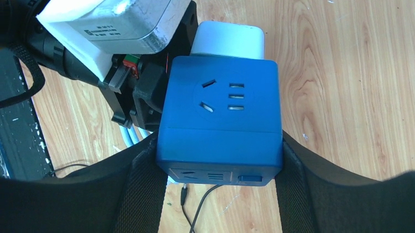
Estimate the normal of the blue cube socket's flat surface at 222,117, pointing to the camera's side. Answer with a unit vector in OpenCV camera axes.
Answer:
[-0.04, -0.39, -0.92]
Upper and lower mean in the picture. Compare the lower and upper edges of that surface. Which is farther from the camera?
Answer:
Upper.
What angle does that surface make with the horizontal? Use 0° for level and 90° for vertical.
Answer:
36 degrees.
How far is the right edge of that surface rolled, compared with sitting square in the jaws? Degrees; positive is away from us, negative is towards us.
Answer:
3
